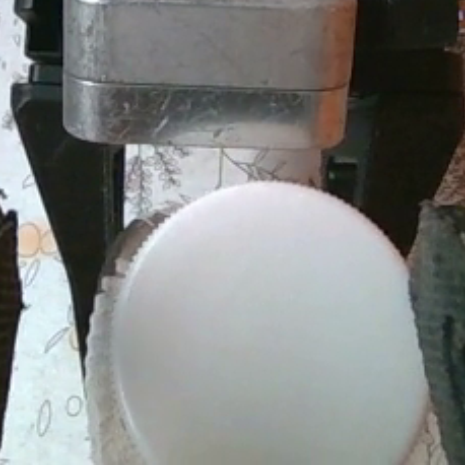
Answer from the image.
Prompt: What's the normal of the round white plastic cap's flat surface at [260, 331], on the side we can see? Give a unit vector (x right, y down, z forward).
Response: (0.06, 0.02, -1.00)

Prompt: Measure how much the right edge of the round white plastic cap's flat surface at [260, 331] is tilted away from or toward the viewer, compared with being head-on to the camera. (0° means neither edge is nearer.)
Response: 5 degrees away from the viewer.

